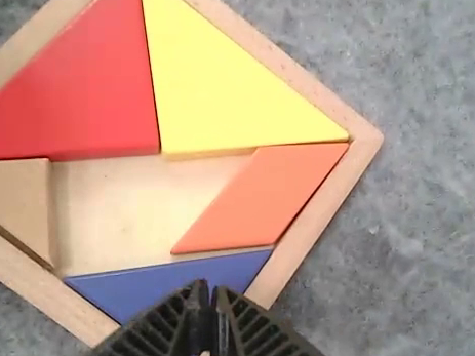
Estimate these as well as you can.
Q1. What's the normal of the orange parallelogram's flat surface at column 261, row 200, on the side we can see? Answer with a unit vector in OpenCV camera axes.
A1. [0.18, -0.26, -0.95]

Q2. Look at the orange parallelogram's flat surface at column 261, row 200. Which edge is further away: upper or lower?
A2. upper

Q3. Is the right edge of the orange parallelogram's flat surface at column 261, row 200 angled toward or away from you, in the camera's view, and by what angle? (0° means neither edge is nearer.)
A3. away by 14 degrees

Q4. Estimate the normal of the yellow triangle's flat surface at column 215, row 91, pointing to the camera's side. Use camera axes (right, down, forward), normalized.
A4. [0.21, -0.26, -0.94]

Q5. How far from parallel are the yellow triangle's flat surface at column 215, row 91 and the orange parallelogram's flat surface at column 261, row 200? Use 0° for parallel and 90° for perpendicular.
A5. 2 degrees

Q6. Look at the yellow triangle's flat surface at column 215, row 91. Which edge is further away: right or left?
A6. right

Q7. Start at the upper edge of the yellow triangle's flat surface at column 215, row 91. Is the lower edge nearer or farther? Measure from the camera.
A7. nearer

